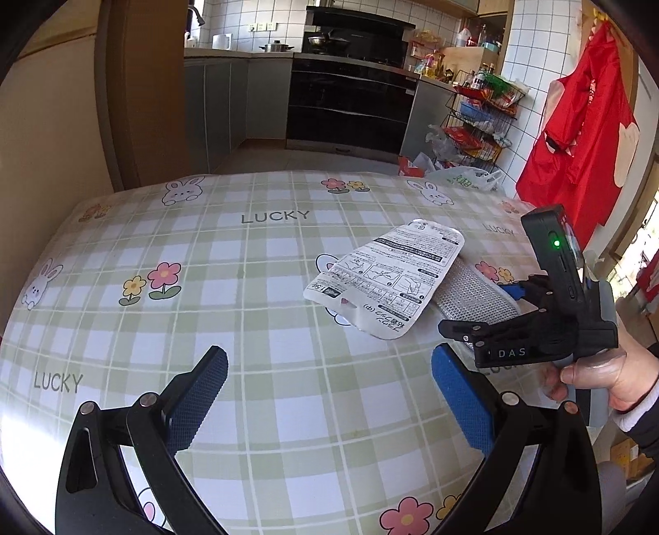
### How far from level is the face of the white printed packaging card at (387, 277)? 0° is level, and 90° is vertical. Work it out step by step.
Normal (right, down, forward): x=-0.24, y=-0.77, z=-0.60
Up: x=0.13, y=-0.70, z=-0.70
Result: 22°

